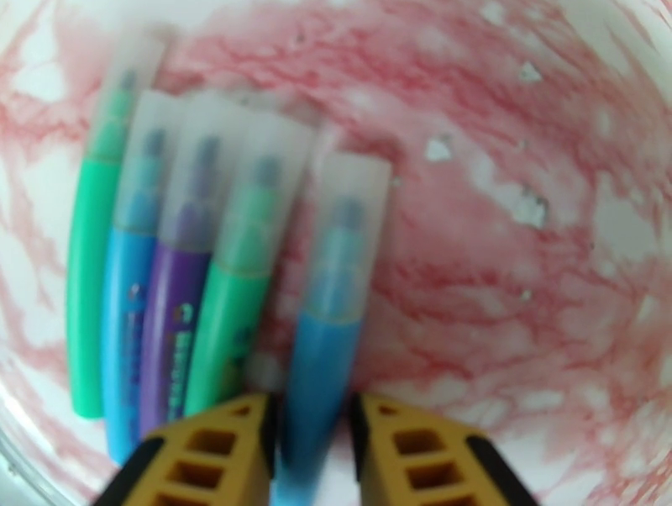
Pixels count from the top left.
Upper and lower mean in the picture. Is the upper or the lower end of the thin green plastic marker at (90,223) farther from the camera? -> the lower end
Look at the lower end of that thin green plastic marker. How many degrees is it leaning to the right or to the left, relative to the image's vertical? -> 8° to the left
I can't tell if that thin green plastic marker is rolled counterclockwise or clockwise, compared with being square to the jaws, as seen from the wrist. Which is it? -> clockwise
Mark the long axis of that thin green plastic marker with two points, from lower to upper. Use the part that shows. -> (89,418) and (141,33)
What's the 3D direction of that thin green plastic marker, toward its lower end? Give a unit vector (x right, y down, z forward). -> [-0.26, 0.95, 0.15]
